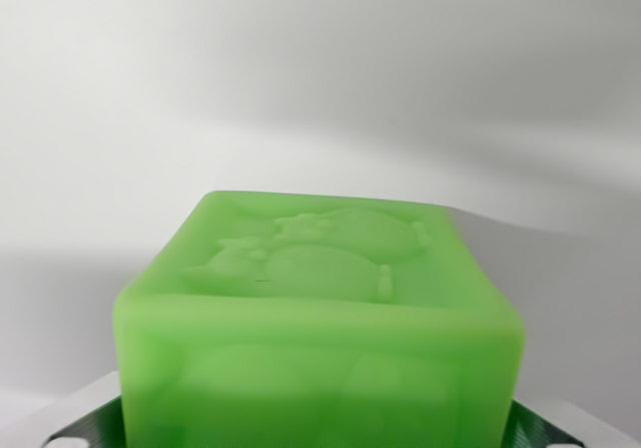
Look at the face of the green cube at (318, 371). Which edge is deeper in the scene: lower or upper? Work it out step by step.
Normal (right, down, forward): (-0.01, 0.38, -0.93)
Result: lower

